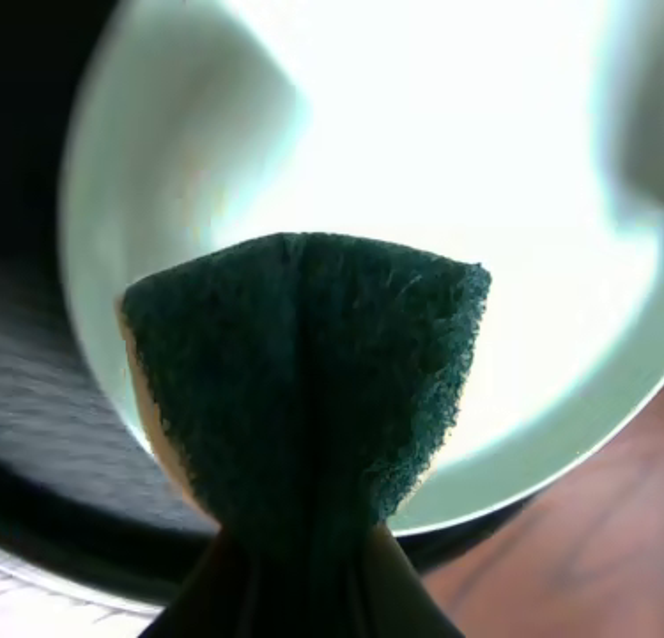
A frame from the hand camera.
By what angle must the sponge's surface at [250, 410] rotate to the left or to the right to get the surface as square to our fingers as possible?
turn it 1° to the right
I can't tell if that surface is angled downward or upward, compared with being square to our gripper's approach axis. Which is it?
upward
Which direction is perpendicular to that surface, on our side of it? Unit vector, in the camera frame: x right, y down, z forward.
(0.04, -0.17, -0.99)
